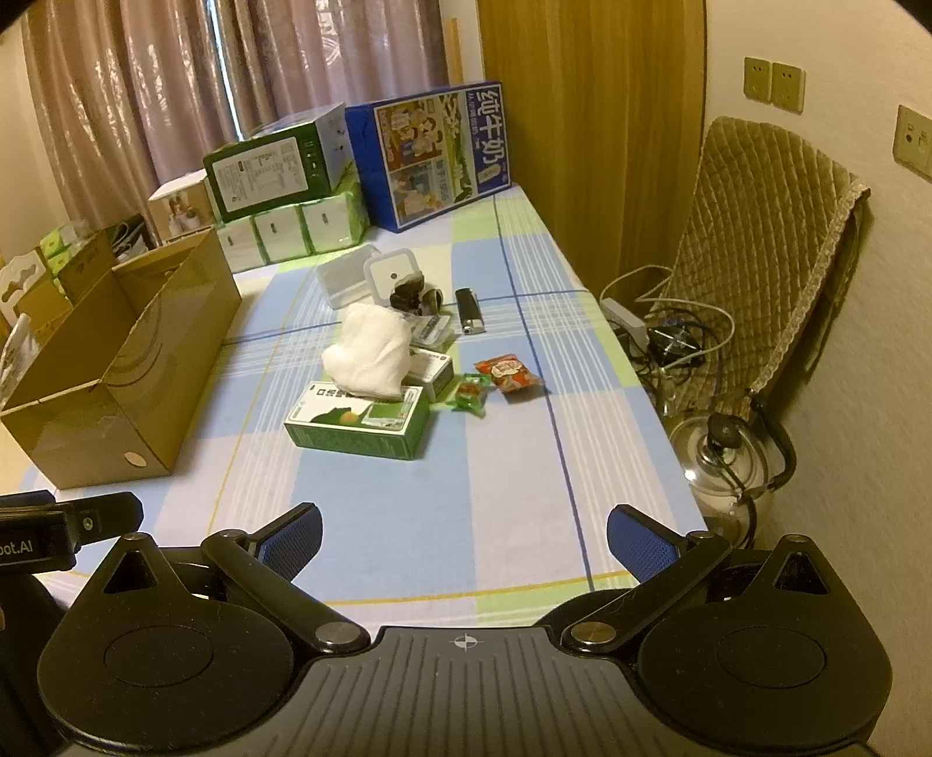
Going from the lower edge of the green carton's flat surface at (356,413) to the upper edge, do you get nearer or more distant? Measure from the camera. more distant
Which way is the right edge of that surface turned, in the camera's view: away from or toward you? toward me
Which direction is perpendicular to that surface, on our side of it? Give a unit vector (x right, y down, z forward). (-0.10, -0.74, -0.66)
